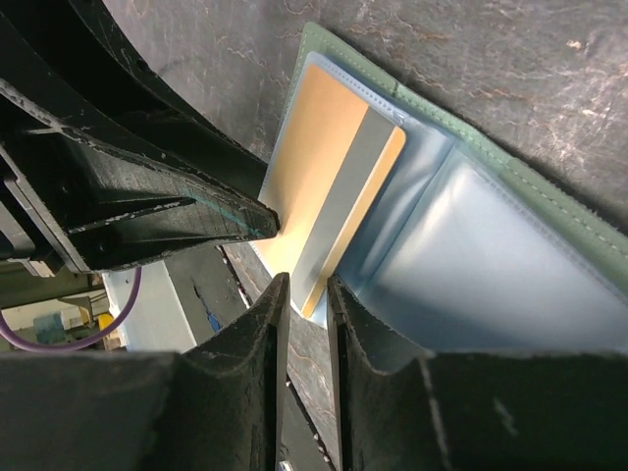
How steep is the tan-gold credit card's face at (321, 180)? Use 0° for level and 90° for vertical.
5°
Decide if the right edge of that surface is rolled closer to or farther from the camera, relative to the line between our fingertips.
Closer
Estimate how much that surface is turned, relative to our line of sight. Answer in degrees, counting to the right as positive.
-52
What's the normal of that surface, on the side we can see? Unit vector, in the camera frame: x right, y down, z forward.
(-0.79, 0.06, -0.61)
